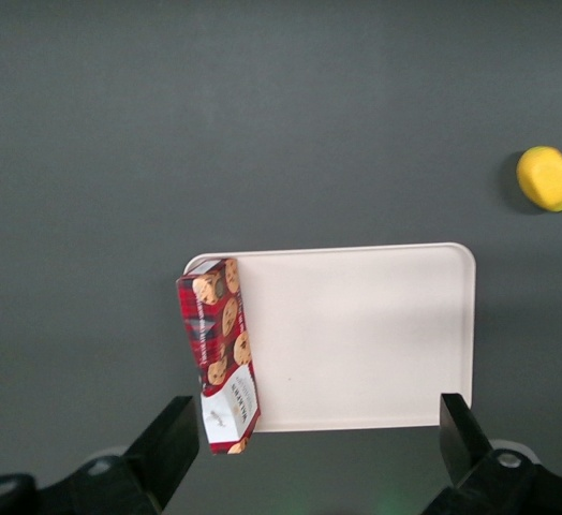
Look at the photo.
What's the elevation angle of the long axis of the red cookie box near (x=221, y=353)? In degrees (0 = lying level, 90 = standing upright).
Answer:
0°.
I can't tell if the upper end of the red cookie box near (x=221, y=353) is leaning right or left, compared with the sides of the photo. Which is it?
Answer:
Left.
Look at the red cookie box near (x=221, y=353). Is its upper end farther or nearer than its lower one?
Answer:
Nearer.
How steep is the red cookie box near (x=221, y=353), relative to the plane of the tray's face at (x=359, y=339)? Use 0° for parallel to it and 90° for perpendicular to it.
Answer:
0°.
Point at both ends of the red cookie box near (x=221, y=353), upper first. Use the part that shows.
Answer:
(x=204, y=261) and (x=240, y=452)
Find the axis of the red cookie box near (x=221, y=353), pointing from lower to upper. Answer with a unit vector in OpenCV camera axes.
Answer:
x=-0.13, y=-0.97, z=-0.21
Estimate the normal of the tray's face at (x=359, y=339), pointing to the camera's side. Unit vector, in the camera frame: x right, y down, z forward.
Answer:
x=-0.17, y=0.23, z=-0.96
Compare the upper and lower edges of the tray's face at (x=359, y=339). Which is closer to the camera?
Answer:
Upper.
